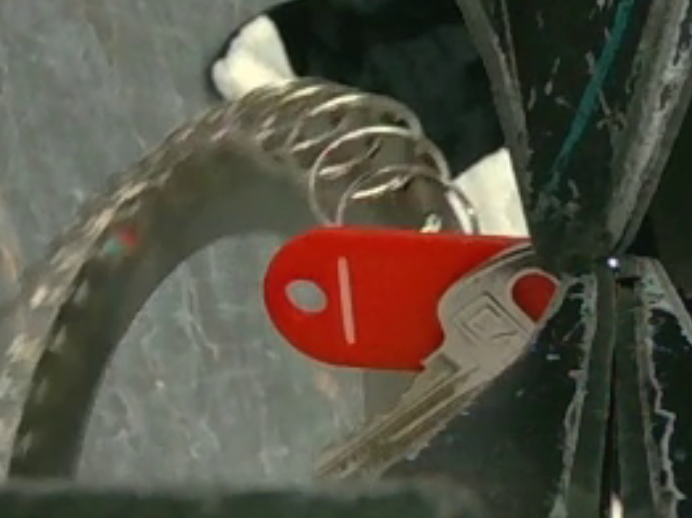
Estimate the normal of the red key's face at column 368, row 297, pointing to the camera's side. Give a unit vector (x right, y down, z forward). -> (-0.29, 0.33, -0.90)
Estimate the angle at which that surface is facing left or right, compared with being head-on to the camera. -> 17° left
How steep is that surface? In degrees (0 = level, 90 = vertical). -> 74°
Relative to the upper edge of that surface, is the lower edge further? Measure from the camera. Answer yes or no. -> yes
